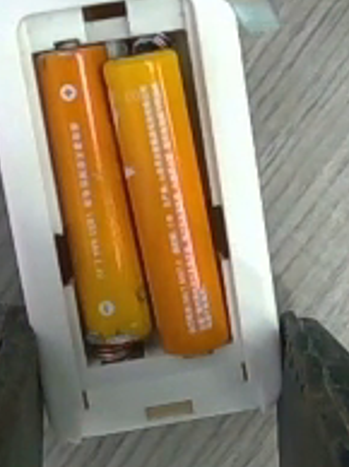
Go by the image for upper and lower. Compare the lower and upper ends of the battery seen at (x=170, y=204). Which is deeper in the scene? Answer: Lower
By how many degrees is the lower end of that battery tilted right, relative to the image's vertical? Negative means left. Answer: 11
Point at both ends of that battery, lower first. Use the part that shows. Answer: (x=200, y=355) and (x=139, y=53)
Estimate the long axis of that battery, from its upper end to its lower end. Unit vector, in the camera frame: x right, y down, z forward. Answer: (0.19, 0.95, 0.23)
